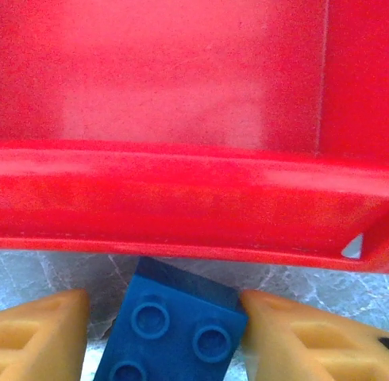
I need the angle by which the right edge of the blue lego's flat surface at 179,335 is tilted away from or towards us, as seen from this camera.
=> 0 degrees
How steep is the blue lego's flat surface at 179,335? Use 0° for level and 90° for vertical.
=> 7 degrees
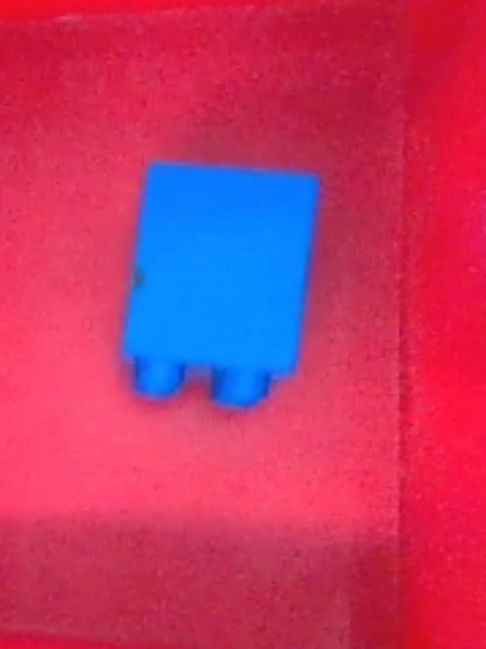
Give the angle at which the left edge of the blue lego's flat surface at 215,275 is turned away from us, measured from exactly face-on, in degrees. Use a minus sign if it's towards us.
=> -2
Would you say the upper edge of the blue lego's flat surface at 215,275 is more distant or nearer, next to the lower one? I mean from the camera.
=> more distant
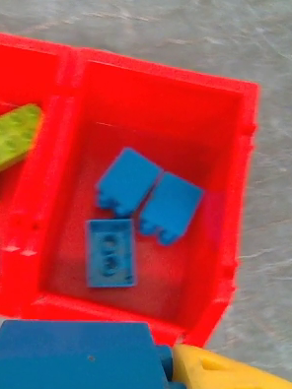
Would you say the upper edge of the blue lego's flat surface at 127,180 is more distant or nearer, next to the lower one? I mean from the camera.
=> more distant
